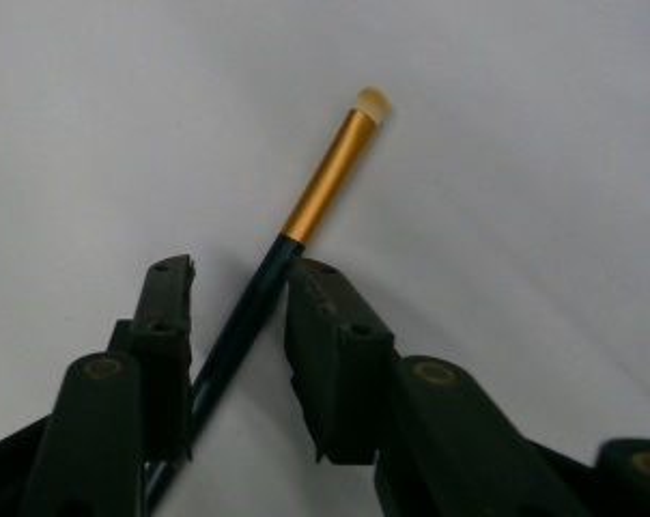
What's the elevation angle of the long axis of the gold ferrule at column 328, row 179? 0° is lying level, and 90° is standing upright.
2 deg.
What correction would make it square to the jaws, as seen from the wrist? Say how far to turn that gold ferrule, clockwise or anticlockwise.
Turn it anticlockwise by 31 deg.
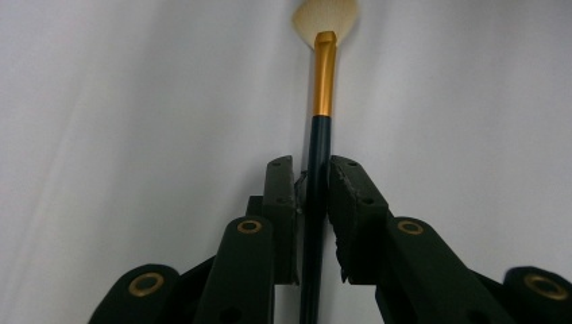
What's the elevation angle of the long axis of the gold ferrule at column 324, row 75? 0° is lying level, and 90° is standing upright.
1 deg.
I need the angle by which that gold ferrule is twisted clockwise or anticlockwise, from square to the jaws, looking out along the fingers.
Clockwise by 4 deg.
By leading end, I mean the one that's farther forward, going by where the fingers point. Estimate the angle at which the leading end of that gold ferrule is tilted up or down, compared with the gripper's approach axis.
Up by 65 deg.
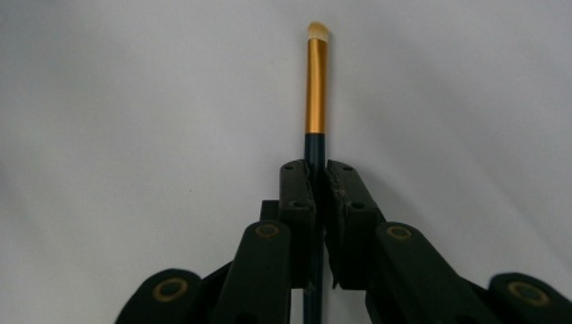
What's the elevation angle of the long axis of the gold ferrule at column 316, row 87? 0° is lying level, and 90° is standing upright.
4 deg.
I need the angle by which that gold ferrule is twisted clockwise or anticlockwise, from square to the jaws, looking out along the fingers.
Clockwise by 2 deg.
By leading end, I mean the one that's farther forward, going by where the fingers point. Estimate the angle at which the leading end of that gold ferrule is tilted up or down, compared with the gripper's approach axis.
Up by 71 deg.
